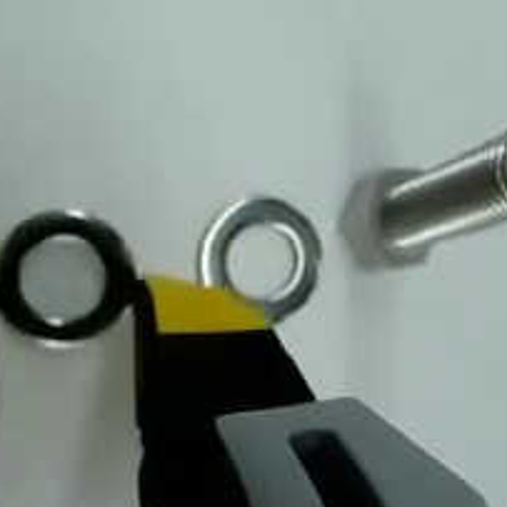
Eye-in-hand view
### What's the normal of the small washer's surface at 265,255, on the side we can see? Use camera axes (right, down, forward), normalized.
x=0.32, y=-0.08, z=-0.94

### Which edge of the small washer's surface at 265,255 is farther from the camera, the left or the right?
right

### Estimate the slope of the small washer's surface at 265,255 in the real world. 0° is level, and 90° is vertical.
1°

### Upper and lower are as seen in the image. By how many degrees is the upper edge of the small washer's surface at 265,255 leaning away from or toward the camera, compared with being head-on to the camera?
5° away

